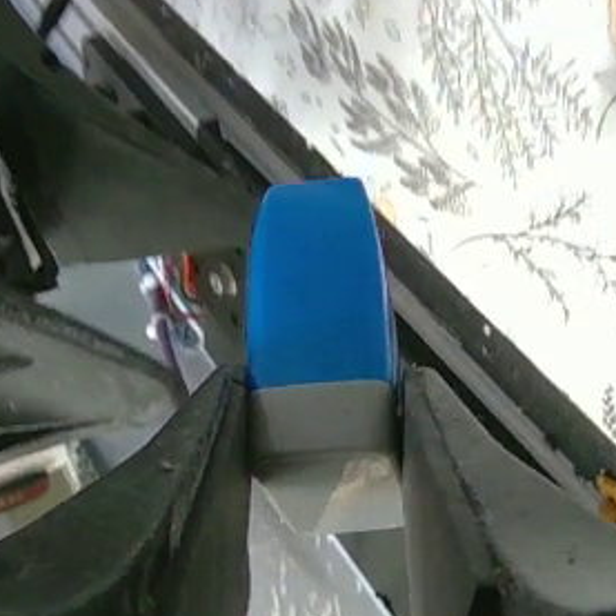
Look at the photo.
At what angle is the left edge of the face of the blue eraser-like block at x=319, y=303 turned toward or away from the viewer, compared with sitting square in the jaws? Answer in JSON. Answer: {"direction": "away", "degrees": 3}
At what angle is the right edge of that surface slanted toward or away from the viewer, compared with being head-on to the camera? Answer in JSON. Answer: {"direction": "toward", "degrees": 5}
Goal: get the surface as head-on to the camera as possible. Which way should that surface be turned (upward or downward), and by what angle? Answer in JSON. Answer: {"turn": "down", "degrees": 35}
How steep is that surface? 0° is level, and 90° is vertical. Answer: 74°
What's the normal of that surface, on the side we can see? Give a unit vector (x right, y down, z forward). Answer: (-0.08, -0.57, -0.82)
